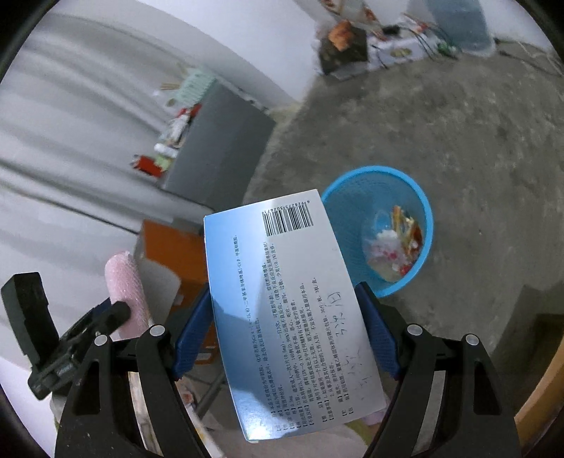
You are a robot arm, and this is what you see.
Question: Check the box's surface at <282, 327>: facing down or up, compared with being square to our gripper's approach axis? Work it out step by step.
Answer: Normal (right, down, forward): x=-0.03, y=-0.44, z=-0.90
Fingers: x=0.03, y=-0.24, z=0.97
Result: Up

